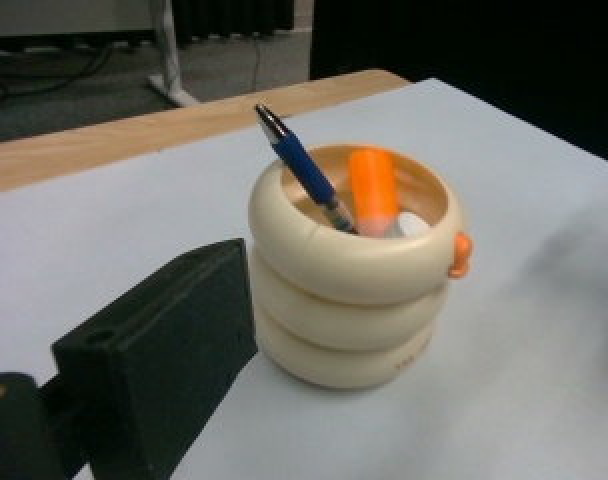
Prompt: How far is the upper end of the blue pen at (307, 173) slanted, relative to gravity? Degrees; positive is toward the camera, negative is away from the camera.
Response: 0

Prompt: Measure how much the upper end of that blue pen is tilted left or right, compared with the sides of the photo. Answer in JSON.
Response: {"direction": "left", "degrees": 36}

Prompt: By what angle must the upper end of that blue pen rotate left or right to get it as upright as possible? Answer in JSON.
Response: {"turn": "right", "degrees": 36}

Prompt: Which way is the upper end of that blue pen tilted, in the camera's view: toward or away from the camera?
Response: Toward

